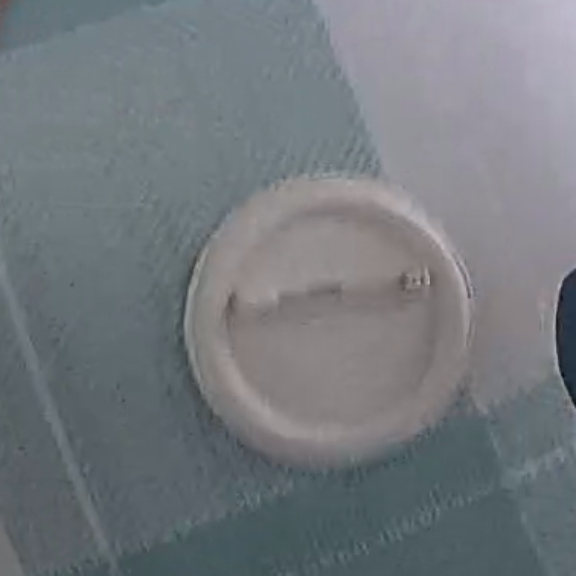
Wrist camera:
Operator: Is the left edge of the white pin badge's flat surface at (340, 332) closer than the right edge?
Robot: yes
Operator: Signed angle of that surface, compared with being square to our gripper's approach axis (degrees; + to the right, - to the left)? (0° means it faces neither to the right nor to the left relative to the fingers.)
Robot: 8
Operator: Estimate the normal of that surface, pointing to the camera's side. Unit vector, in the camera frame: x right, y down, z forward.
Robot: [0.17, -0.03, -0.98]
